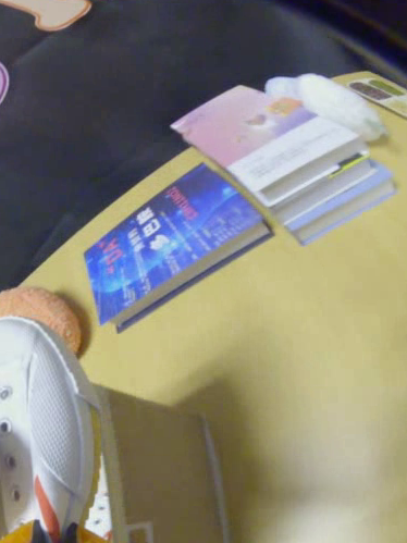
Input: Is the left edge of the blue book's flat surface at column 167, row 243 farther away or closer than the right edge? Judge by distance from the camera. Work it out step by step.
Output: Normal (right, down, forward): (-0.51, -0.47, -0.72)
Result: Farther away
